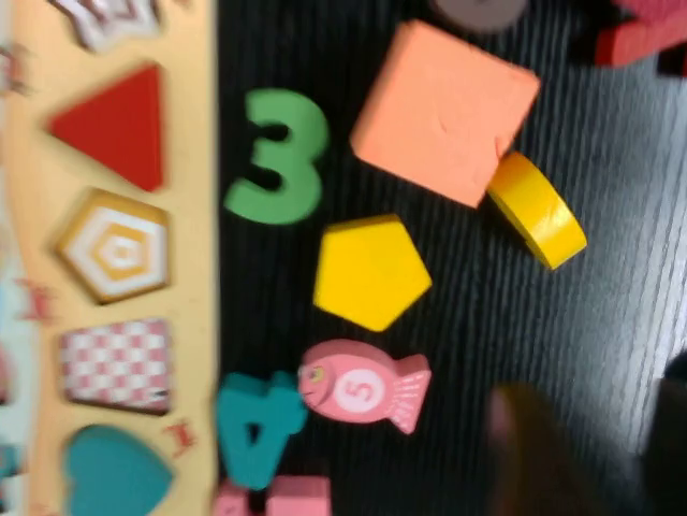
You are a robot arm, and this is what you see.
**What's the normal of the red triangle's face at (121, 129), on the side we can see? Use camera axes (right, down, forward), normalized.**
x=0.05, y=0.15, z=-0.99

